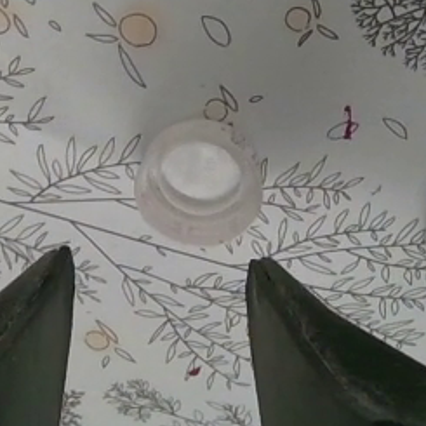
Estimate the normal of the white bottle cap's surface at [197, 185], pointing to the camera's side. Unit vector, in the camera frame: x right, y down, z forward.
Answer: x=-0.07, y=0.53, z=-0.84
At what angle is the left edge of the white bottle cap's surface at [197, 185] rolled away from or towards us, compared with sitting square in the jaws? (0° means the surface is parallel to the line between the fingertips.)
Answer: Away from us by 7 degrees.
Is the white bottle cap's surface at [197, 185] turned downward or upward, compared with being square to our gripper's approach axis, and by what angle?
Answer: Upward by 20 degrees.
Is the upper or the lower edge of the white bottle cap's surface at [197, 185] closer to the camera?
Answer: The upper edge.
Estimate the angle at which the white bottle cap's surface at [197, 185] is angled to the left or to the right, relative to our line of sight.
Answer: To the left by 6 degrees.
